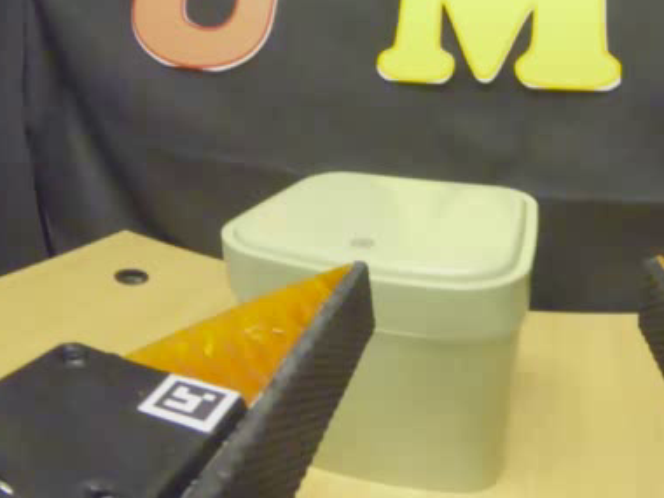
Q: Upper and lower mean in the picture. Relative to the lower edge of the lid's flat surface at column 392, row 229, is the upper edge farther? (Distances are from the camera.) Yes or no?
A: Yes.
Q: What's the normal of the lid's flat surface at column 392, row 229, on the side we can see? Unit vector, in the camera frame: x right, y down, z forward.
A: x=0.00, y=-0.90, z=-0.44
